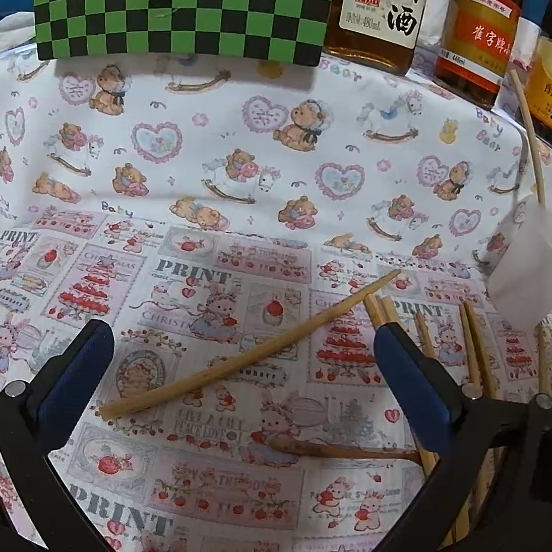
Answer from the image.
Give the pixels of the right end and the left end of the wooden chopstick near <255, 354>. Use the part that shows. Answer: <399, 270> and <100, 417>
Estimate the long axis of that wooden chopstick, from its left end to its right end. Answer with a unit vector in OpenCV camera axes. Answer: [0.80, -0.33, 0.50]
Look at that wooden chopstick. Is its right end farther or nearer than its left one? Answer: Farther
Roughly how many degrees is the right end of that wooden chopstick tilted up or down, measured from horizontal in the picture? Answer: 26° up
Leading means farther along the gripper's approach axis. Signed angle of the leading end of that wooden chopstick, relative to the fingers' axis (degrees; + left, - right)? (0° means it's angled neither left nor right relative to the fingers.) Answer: -60
